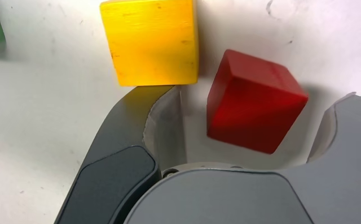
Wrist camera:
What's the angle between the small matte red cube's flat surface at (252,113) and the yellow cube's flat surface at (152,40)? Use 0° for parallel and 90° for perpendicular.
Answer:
2°
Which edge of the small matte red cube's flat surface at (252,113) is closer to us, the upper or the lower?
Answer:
Upper
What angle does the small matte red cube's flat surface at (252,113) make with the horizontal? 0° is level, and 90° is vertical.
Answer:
1°
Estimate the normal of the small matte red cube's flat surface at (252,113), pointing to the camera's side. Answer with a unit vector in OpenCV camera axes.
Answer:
x=-0.13, y=0.55, z=-0.82
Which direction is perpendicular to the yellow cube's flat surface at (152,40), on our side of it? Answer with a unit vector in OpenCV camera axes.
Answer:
x=-0.09, y=0.57, z=-0.82
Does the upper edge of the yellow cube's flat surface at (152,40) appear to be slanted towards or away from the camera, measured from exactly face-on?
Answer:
Towards
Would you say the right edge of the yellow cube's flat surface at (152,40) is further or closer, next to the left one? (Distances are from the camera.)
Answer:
Closer
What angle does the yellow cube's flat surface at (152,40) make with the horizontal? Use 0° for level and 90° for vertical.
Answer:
1°
